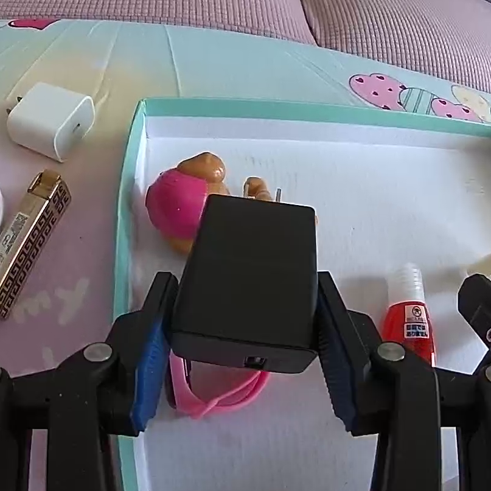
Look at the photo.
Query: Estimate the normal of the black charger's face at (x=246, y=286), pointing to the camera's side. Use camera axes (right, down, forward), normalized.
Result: (0.08, -0.54, -0.84)
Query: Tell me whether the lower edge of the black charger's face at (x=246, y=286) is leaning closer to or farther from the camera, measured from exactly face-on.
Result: Closer to the camera
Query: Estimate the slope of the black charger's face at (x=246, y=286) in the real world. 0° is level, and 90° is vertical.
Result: 7 degrees
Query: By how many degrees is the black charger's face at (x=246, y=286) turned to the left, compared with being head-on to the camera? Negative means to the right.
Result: -5
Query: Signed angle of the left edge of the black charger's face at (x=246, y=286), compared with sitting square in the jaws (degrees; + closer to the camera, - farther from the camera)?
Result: 3
